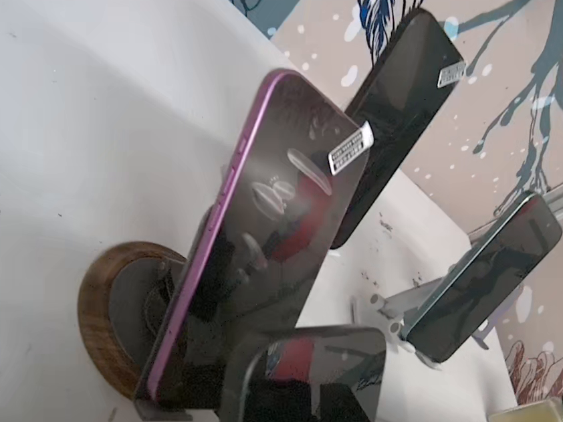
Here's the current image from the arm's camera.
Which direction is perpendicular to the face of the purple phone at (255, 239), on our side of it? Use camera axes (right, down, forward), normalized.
(0.62, 0.27, -0.73)
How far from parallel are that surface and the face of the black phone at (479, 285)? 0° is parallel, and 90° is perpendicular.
20 deg
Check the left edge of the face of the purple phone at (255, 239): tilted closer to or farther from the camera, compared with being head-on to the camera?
closer
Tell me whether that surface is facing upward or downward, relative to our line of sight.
down
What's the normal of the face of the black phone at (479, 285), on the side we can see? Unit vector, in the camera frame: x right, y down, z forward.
(0.32, 0.40, -0.86)
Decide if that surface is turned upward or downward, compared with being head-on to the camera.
down
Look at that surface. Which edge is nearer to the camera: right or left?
left
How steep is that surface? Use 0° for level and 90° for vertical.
62 deg
